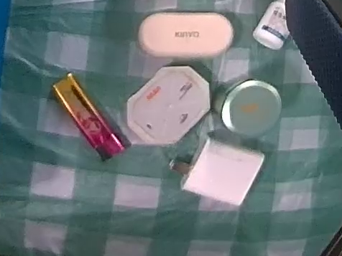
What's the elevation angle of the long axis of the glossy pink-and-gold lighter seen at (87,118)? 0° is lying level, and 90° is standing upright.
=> 1°.
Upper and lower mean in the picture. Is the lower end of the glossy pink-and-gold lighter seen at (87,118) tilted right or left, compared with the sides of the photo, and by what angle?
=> 38° right.
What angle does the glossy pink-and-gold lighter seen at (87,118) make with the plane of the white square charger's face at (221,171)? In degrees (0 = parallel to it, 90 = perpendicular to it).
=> 0°.
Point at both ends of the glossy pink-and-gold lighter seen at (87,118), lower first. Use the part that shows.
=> (117,155) and (59,80)
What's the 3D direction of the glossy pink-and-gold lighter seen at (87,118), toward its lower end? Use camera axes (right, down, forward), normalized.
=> [0.62, 0.78, 0.14]
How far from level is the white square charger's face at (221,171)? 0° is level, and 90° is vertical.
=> 1°.
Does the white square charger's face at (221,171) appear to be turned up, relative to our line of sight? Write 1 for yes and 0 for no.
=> 0
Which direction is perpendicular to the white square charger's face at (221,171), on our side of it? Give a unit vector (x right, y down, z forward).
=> [0.05, 0.15, -0.99]
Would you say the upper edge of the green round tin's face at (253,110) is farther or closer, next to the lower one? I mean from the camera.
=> Closer.
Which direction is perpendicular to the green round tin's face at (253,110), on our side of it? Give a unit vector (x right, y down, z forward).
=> [0.05, 0.18, -0.98]
